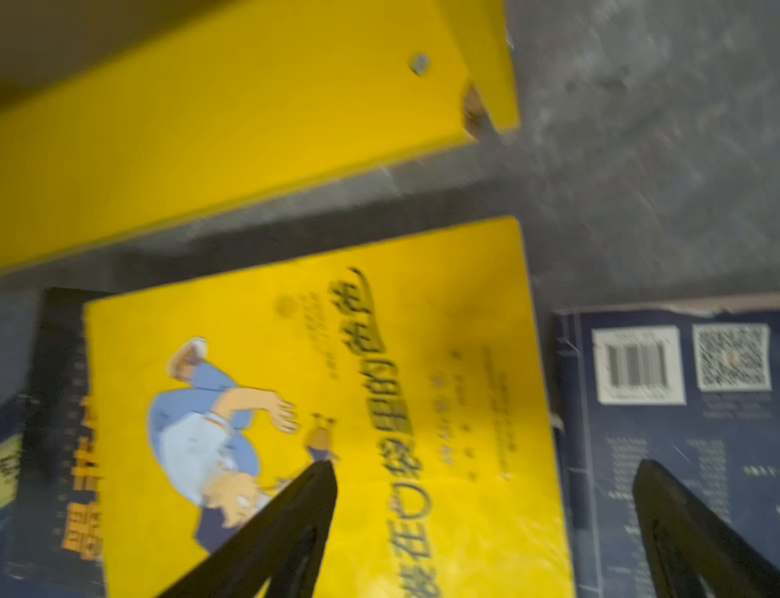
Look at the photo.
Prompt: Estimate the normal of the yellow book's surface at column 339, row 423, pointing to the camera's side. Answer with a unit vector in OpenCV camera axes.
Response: (-0.44, -0.04, -0.90)

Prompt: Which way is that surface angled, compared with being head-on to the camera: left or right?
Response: Left.

